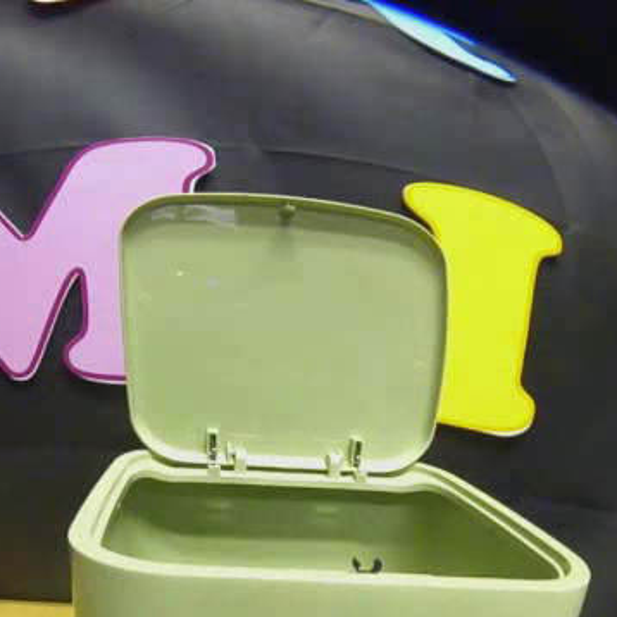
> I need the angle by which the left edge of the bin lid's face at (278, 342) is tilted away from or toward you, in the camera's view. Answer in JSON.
{"direction": "toward", "degrees": 7}
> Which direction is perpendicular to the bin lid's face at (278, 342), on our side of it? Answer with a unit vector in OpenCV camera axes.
[0.18, -0.09, -0.98]
